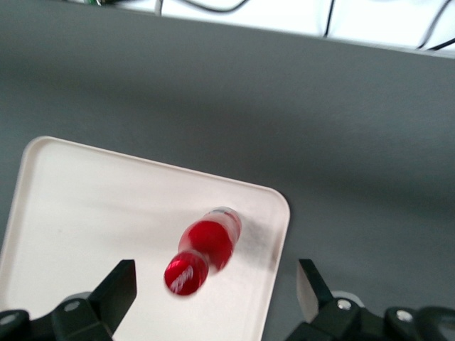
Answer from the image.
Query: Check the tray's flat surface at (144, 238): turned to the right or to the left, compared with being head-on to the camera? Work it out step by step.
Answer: Normal (right, down, forward): (-0.10, -0.02, -0.99)
Result: left
